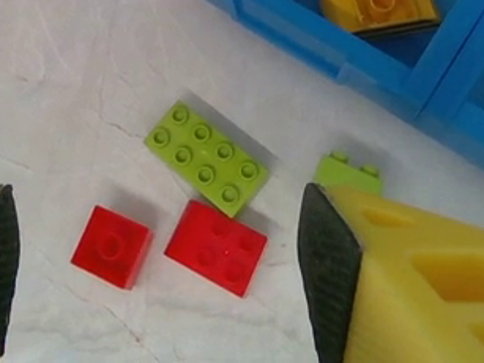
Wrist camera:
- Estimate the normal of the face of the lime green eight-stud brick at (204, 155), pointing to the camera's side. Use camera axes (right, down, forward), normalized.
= x=-0.07, y=-0.16, z=-0.99
